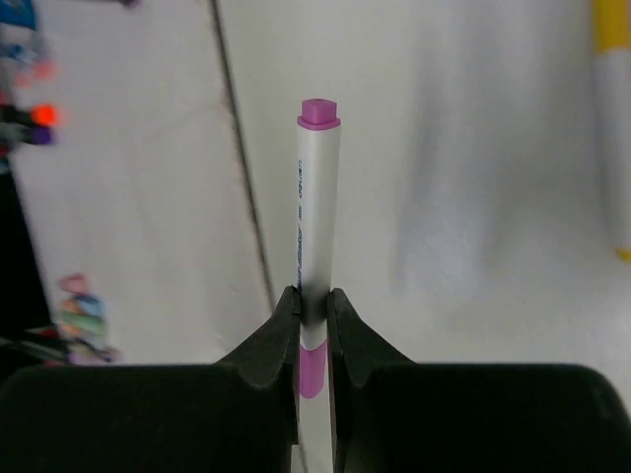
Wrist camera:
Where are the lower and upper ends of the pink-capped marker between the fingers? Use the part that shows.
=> 311,397 and 320,98
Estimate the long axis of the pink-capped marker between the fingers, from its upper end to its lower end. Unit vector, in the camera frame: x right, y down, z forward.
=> x=-0.03, y=0.88, z=0.48
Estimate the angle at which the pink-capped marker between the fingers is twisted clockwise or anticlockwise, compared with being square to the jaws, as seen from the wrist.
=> clockwise by 2 deg
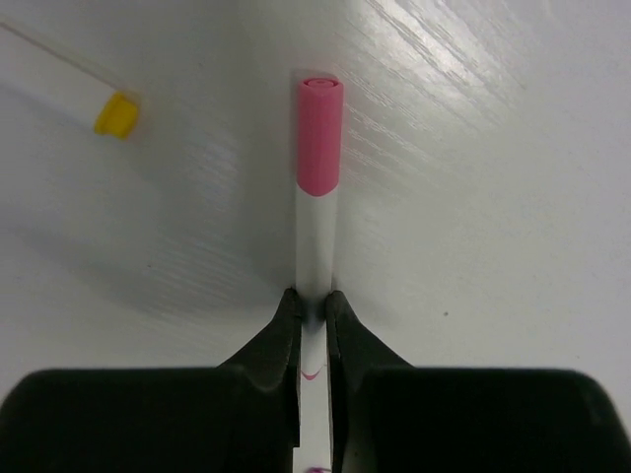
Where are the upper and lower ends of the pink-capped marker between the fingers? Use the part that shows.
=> 321,77 and 312,380
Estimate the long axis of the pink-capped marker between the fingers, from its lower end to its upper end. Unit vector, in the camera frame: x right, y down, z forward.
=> x=0.02, y=-0.82, z=-0.57
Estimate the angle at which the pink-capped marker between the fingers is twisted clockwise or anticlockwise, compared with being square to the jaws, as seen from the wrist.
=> clockwise by 2 deg
